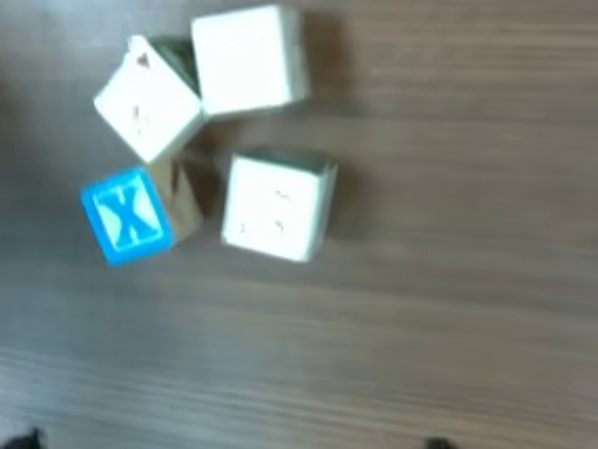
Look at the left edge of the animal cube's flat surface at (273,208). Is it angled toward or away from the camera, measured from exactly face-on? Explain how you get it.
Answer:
Normal (right, down, forward): (-0.22, 0.26, -0.94)
Result: Away
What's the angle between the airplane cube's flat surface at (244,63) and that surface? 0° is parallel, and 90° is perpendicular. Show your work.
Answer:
Normal (right, down, forward): (-0.21, 0.27, -0.94)
Other normal: (-0.22, 0.26, -0.94)
Result: 1 degree
